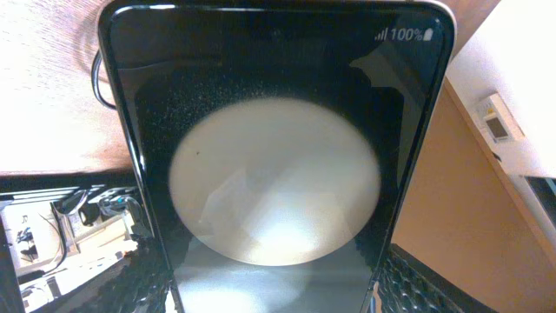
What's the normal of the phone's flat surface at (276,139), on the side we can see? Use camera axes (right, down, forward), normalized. (0.01, 0.45, -0.89)
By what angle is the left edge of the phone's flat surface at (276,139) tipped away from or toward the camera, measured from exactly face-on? 0 degrees
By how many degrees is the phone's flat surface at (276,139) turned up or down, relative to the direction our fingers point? 1 degree down
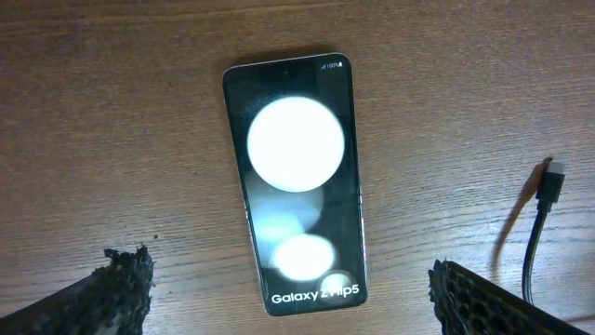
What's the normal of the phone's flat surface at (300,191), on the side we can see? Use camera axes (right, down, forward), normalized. (0.01, 0.26, -0.97)
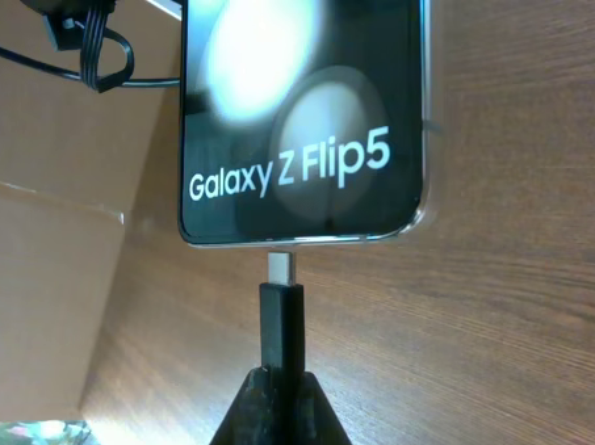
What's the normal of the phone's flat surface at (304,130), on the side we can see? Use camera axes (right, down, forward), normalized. (-0.65, -0.08, -0.76)
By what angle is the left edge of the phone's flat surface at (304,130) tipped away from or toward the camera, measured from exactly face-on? 41 degrees away from the camera
